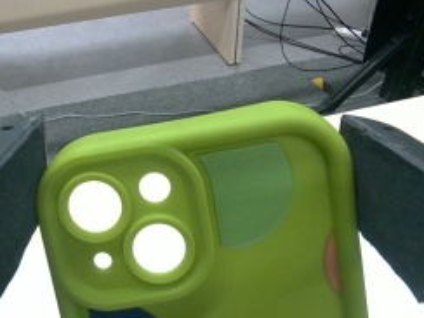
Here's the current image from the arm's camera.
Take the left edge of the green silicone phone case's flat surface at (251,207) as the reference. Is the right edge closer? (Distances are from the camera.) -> No.
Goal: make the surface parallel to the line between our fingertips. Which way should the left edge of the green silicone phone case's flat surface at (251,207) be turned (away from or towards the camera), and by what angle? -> Turn it 1 deg away from the camera.
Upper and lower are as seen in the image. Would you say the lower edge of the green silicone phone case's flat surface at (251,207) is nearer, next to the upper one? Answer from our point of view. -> No.
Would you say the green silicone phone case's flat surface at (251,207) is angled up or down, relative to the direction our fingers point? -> Up.
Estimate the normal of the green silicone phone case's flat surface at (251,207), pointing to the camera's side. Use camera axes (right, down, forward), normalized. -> [0.15, 0.24, -0.96]
